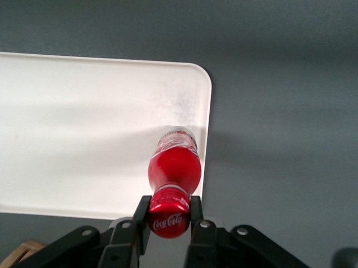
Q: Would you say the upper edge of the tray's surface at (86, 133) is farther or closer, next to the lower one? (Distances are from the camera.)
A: closer
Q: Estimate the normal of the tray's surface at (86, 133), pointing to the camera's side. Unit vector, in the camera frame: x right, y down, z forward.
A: [-0.03, 0.25, -0.97]
